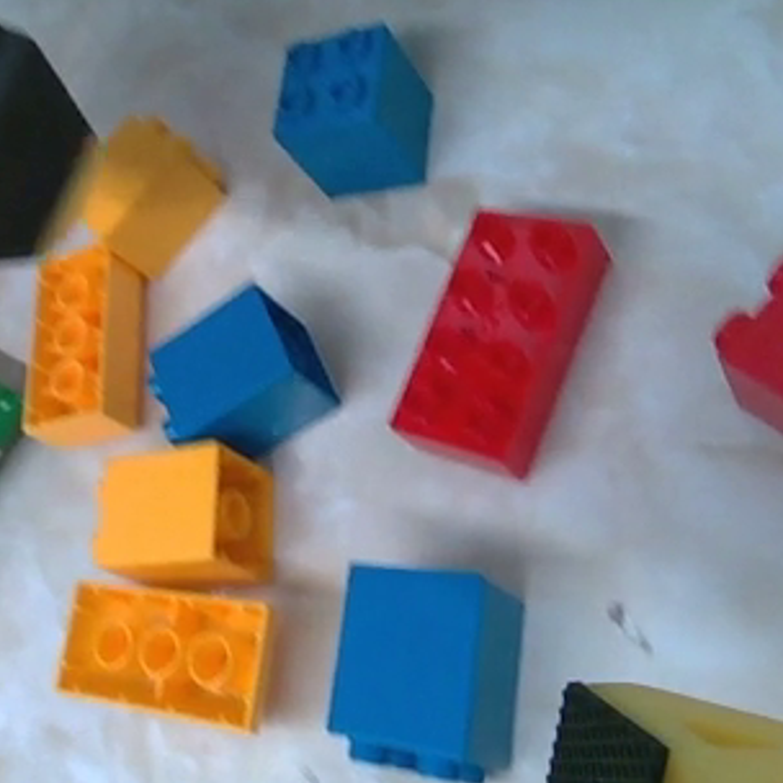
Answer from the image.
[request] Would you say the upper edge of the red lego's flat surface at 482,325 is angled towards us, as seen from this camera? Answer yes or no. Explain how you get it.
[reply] Normal (right, down, forward): (-0.38, -0.32, -0.87)
Result: no
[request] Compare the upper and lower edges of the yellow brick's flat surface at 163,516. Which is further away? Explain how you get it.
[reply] Normal (right, down, forward): (-0.39, -0.34, -0.86)
Result: upper
